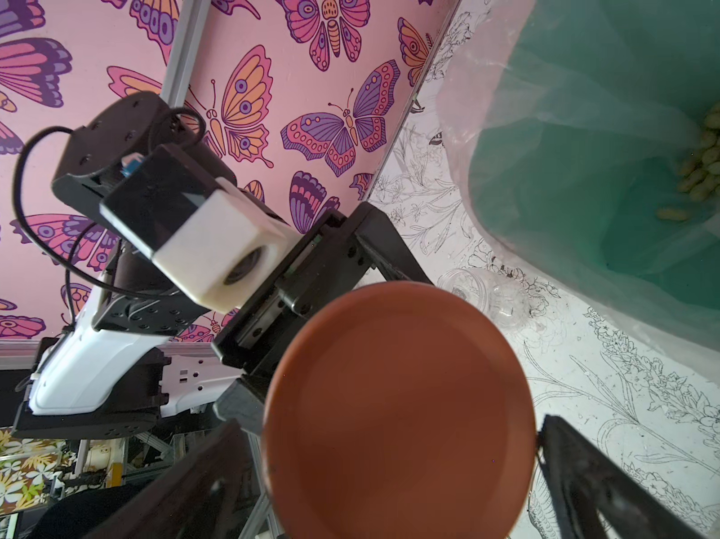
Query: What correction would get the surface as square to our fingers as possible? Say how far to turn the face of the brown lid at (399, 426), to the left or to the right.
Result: Turn it left by 8 degrees
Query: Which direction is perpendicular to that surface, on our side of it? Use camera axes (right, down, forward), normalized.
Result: (0.02, -0.09, -1.00)
